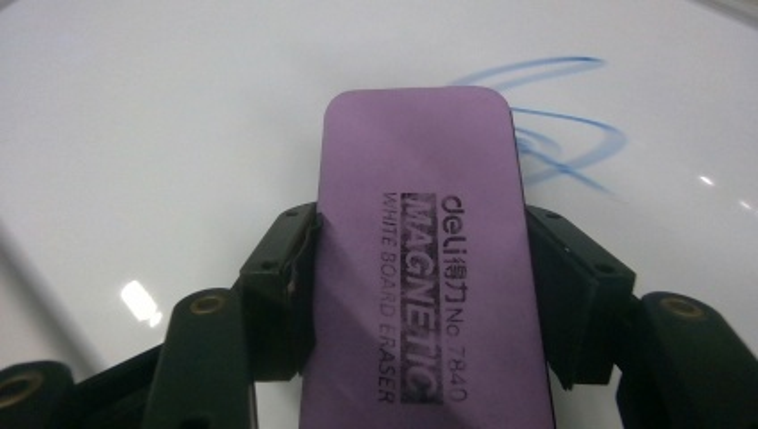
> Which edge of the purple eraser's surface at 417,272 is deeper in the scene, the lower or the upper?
upper
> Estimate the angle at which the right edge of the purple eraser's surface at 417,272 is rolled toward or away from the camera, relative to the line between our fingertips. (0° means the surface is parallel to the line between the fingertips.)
4° toward
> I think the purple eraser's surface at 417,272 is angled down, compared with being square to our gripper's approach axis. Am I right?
no
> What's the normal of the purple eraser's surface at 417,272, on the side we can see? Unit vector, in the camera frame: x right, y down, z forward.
[-0.06, -0.30, -0.95]
